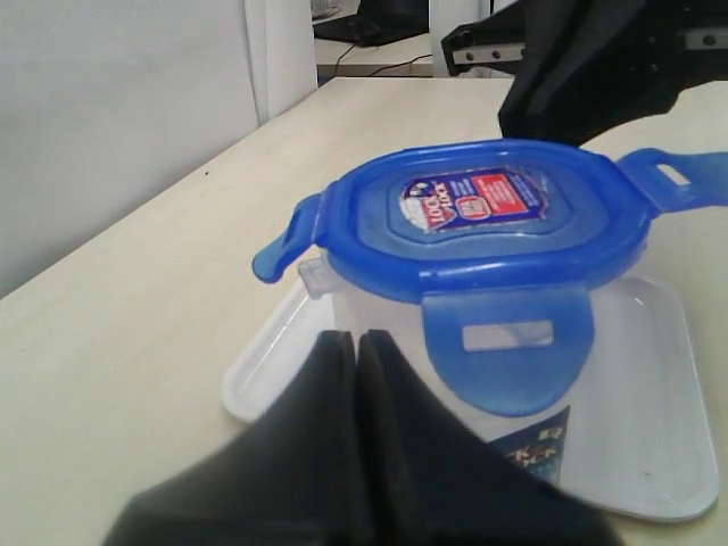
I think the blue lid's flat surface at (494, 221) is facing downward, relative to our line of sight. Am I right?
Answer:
no
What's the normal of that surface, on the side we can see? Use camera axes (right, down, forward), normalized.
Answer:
x=-0.10, y=-0.82, z=-0.56
